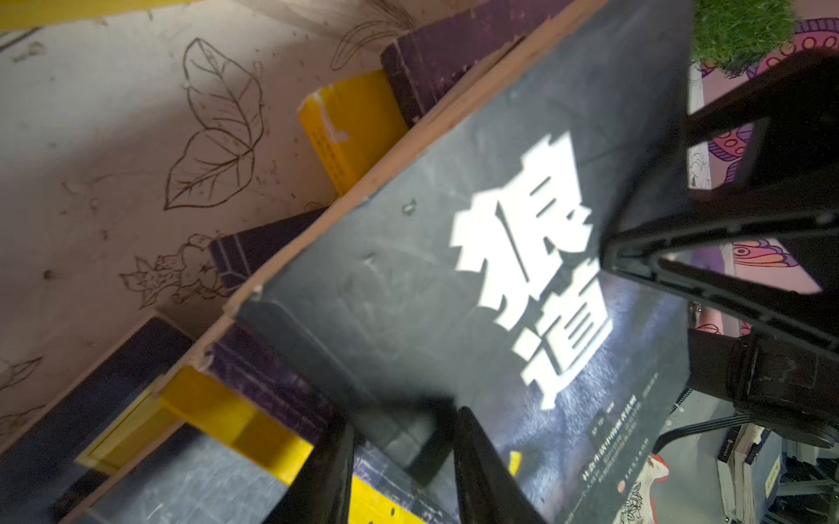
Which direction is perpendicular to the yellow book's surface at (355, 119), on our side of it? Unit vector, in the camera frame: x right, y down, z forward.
(0.63, 0.04, -0.78)
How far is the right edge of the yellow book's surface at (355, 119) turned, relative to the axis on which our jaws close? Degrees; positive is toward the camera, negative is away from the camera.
-35
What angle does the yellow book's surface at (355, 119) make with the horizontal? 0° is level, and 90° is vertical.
6°
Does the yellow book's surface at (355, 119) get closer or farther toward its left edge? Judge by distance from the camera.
Closer
